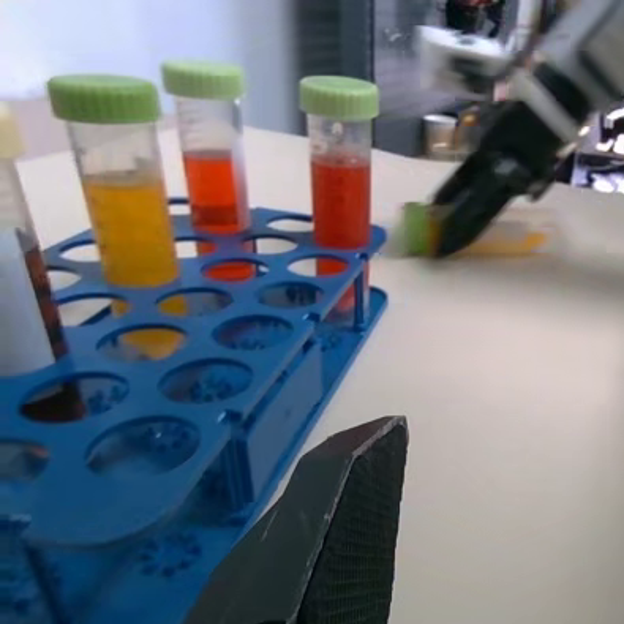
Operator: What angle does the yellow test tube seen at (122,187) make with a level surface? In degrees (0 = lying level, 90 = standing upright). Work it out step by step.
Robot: Ends: upper (98,74); lower (143,288)
Axis, lower to upper (right, down, forward): [-0.04, -0.89, -0.45]
Up: [-0.02, -0.89, -0.45]
Result: 89°
